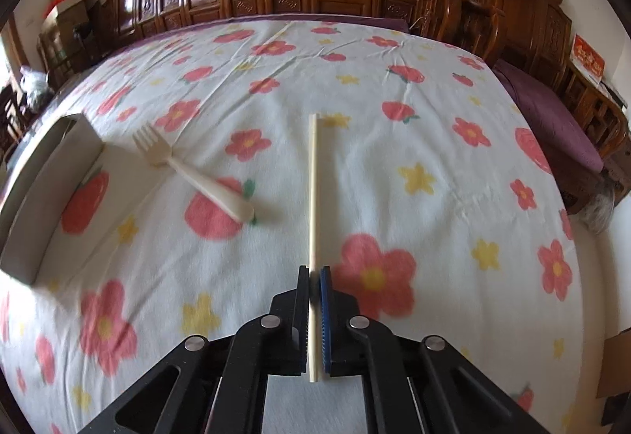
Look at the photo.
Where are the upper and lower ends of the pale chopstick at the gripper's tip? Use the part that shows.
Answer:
column 313, row 113 and column 315, row 382
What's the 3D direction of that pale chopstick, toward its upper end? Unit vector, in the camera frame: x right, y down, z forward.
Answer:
x=-0.01, y=-0.86, z=0.51
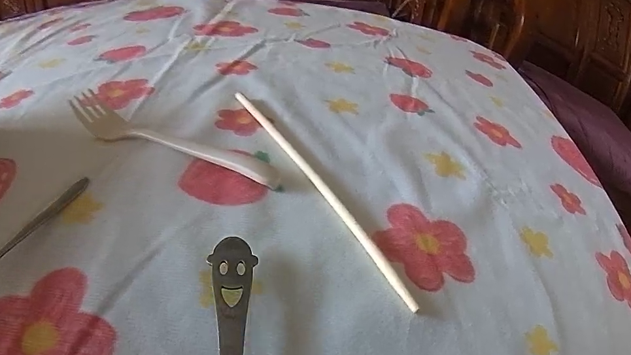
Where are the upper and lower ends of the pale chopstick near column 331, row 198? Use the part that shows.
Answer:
column 235, row 93 and column 416, row 312
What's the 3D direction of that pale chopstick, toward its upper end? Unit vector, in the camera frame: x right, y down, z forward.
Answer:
x=-0.49, y=-0.58, z=0.65
